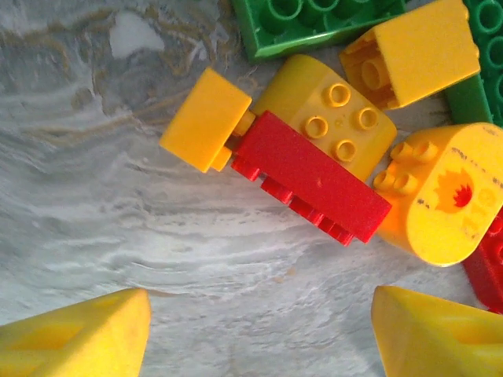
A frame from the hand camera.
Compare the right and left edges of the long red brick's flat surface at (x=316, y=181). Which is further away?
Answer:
right
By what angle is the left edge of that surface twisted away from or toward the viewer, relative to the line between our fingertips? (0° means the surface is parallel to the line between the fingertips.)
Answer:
10° toward
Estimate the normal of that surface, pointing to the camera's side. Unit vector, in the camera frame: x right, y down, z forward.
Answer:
(0.15, 0.13, -0.98)
